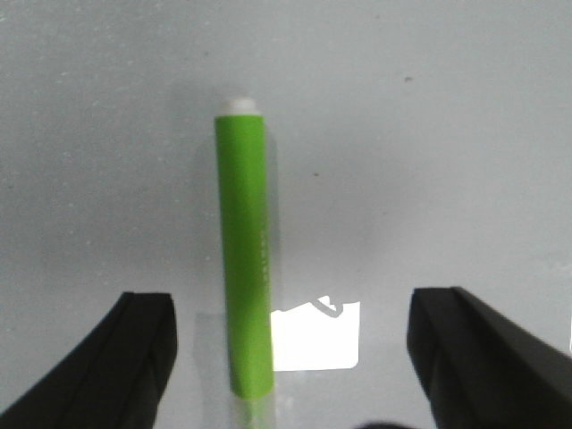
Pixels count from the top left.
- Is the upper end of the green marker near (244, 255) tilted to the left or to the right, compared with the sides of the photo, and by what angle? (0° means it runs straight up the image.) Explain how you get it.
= Ends: upper (236, 97); lower (254, 427)
Result: 3 deg to the left
